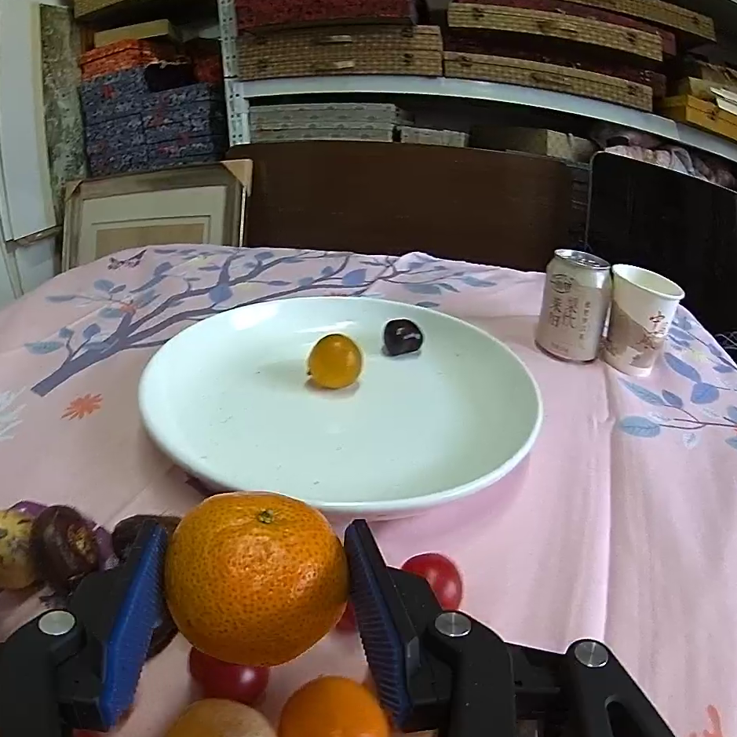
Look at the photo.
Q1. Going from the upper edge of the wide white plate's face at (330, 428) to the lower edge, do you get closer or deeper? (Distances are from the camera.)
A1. closer

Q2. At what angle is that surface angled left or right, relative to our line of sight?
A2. right by 3 deg

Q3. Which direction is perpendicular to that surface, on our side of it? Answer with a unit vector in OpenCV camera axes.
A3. [0.07, -0.88, -0.47]

